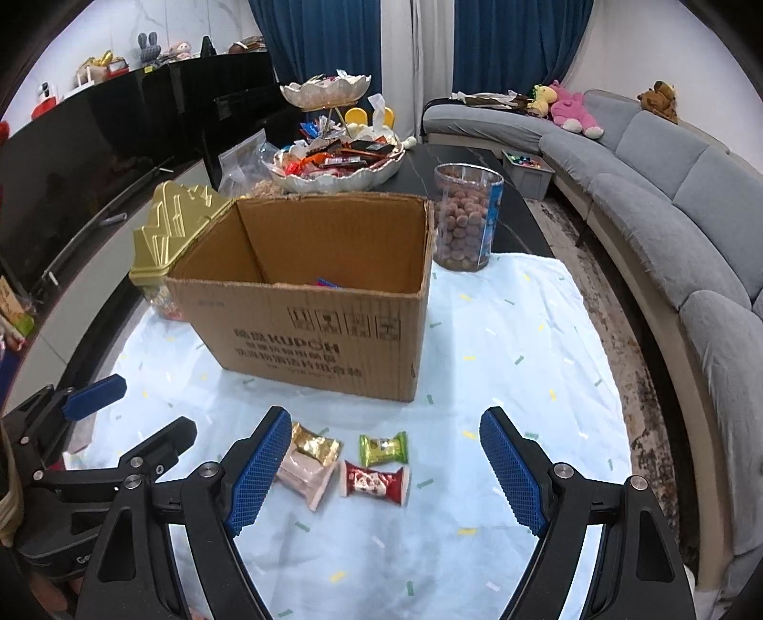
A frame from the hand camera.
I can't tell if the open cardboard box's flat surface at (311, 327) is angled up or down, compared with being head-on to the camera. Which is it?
Down
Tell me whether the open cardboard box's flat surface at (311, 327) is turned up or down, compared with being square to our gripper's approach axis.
Down
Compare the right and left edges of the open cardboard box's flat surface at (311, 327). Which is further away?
The left edge
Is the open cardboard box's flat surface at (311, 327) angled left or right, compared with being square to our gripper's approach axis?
Left
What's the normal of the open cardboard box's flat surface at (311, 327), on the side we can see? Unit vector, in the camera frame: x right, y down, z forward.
(-0.19, 0.73, -0.66)
